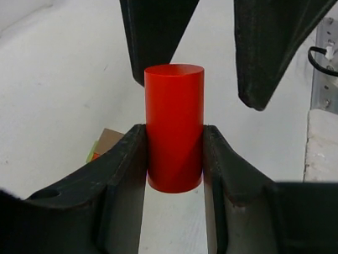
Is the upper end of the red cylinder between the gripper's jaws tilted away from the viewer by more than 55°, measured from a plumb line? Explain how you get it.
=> Ends: upper (171, 64); lower (175, 193)
Axis, lower to upper (right, down, forward): x=-0.03, y=-0.93, z=-0.36
Up: x=0.10, y=-0.52, z=-0.85
Result: no
